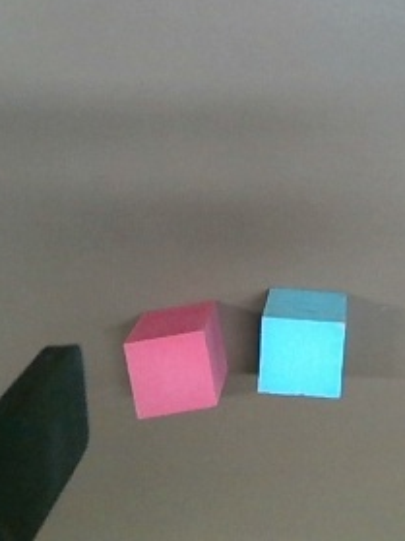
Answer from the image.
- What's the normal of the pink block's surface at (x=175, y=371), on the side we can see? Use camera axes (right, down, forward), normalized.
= [-0.16, 0.32, -0.93]
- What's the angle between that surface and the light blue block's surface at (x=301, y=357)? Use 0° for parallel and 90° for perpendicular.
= 3 degrees
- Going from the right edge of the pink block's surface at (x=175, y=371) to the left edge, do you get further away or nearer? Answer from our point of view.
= further away
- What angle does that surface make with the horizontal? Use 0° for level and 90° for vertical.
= 1 degree
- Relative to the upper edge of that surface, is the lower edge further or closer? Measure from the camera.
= further
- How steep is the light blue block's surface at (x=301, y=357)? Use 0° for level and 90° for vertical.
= 3 degrees
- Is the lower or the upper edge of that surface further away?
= the lower edge
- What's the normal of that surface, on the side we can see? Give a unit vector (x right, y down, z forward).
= [-0.19, 0.29, -0.94]
